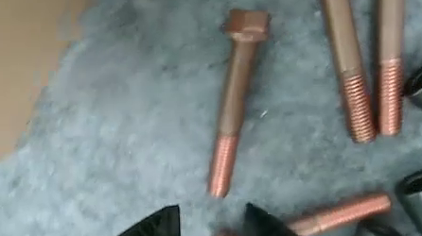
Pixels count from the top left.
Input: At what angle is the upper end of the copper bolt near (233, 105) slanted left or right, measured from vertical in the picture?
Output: Right by 10°
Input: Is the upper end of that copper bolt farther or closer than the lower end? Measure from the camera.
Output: Closer
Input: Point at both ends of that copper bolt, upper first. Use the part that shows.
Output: (251, 9) and (216, 197)
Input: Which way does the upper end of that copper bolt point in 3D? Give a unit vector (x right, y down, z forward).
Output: (0.16, -0.96, -0.25)
